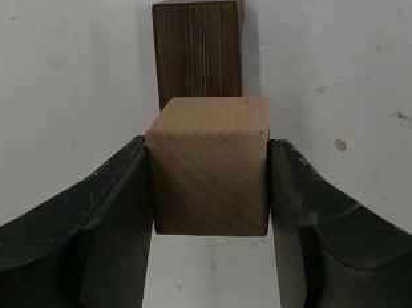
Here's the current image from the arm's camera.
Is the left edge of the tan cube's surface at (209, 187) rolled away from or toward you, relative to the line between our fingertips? Away.
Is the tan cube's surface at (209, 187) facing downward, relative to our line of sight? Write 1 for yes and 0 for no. 1
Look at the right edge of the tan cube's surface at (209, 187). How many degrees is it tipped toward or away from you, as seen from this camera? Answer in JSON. {"direction": "toward", "degrees": 12}
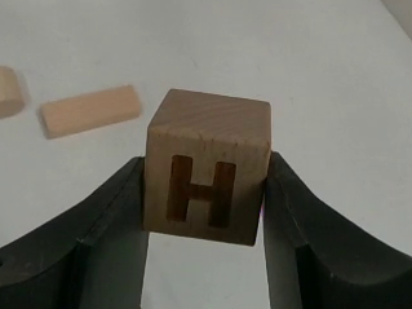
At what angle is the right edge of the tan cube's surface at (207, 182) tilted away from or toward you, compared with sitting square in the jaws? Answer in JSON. {"direction": "toward", "degrees": 4}
